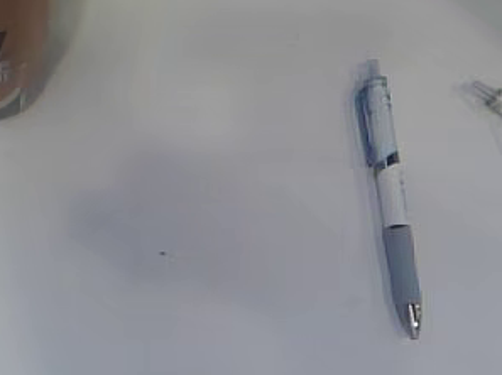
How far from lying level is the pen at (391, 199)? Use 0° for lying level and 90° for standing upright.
0 degrees
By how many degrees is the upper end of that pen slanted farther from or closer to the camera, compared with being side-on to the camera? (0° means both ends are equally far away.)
19 degrees farther
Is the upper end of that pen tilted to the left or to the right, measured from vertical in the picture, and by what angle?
9 degrees left
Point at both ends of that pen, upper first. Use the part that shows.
(369, 62) and (413, 338)
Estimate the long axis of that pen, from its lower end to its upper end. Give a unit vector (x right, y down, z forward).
(-0.10, -0.93, 0.35)
